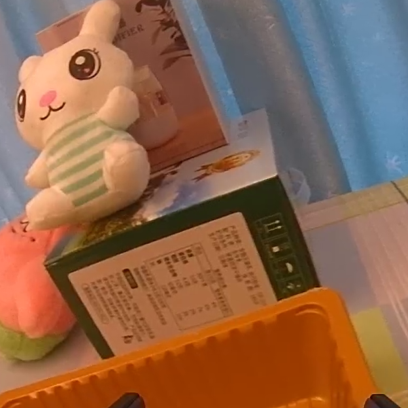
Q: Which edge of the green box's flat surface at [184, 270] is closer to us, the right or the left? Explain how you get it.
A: Normal (right, down, forward): x=-0.10, y=0.33, z=-0.94
Result: The right edge
